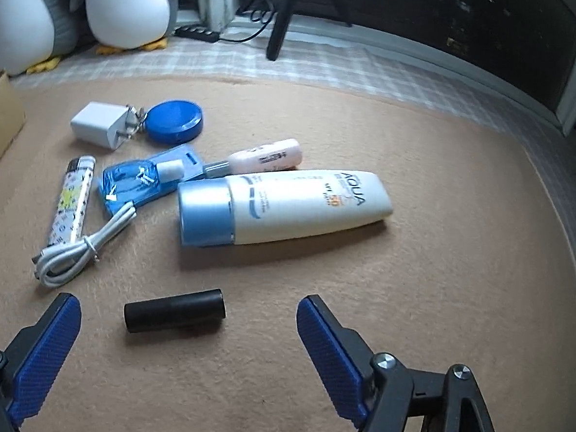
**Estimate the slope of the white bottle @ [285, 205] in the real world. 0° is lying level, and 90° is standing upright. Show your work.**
Ends: right [391, 196]; left [179, 215]
Axis, left to right (right, down, forward): [0.94, -0.09, 0.34]
Up: [0.18, -0.58, -0.80]
Result: 3 degrees

